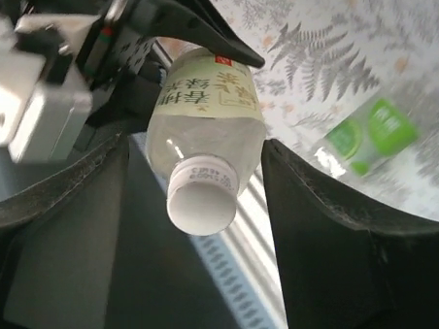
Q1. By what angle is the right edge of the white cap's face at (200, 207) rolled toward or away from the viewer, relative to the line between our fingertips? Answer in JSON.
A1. {"direction": "toward", "degrees": 1}

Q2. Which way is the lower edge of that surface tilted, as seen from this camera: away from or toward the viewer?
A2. Away.

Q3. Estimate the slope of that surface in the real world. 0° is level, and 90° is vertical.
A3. 47°.

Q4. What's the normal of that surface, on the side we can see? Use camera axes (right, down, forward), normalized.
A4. x=0.02, y=0.48, z=-0.88

